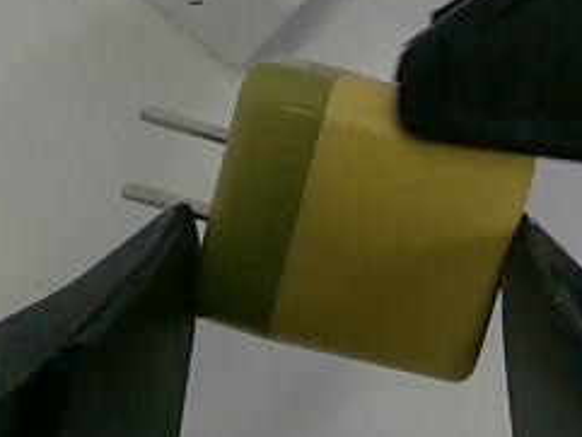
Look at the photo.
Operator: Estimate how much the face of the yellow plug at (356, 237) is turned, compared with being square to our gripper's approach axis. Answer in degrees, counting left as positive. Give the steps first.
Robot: Normal (right, down, forward): [-0.20, 0.24, -0.95]
Fingers: [0.08, -0.83, 0.55]
Result: 7
